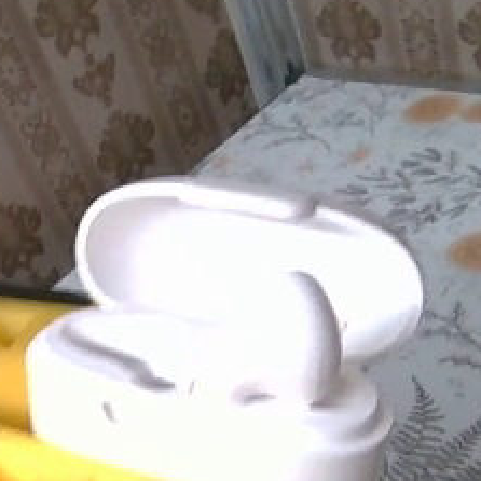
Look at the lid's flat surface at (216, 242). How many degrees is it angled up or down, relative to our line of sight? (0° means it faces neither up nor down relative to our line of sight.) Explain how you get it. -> Normal (right, down, forward): [-0.30, 0.32, -0.90]
Result: down by 20 deg
